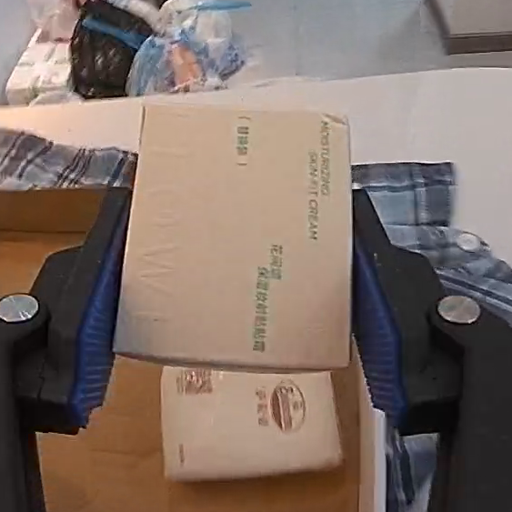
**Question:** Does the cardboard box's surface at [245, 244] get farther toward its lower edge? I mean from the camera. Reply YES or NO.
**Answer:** NO

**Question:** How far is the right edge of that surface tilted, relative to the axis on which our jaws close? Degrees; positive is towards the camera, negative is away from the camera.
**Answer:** 2

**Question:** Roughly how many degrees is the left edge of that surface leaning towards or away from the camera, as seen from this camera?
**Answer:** 1 degree away from the camera

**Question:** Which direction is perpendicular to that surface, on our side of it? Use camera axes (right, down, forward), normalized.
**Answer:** (0.01, -0.19, -0.98)

